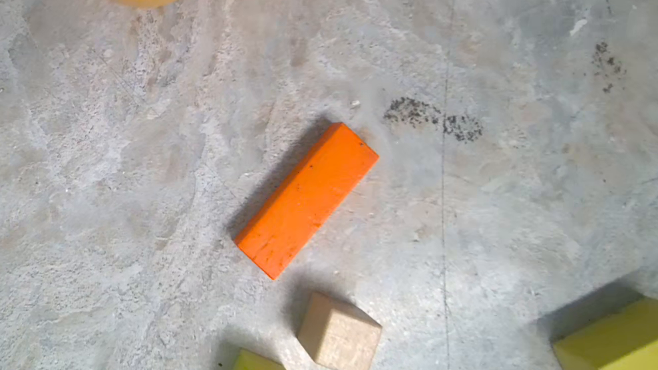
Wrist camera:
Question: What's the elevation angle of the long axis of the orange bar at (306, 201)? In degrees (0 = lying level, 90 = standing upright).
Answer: 1 degree

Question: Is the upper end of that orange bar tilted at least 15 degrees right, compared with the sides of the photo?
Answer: yes

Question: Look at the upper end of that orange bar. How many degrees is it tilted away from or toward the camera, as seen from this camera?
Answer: 6 degrees away

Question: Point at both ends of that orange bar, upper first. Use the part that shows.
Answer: (358, 136) and (256, 264)

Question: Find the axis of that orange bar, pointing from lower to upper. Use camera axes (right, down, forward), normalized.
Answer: (0.62, -0.77, 0.15)

